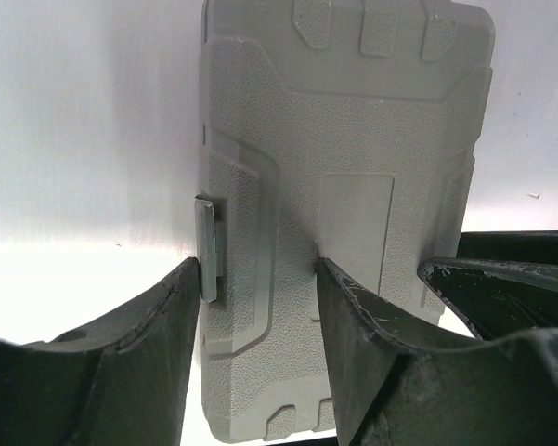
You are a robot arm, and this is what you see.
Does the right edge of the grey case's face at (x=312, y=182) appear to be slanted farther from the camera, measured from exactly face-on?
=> Yes
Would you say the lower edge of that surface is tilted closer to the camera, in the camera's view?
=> No
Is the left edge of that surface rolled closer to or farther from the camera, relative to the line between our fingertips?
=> Closer to the camera
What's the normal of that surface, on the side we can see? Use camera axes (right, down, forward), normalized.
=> (0.27, 0.26, -0.93)
